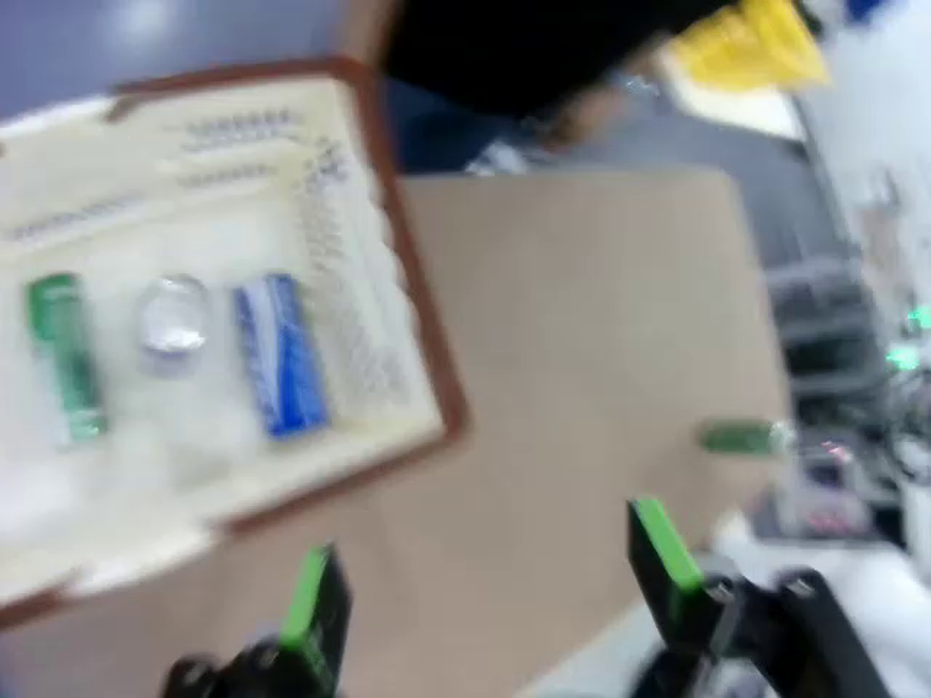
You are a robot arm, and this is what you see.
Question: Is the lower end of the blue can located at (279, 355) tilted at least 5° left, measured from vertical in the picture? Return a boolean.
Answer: False

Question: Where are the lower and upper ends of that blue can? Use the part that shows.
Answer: (301, 433) and (259, 276)

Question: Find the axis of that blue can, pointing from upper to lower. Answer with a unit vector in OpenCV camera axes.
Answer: [0.26, 0.96, 0.03]

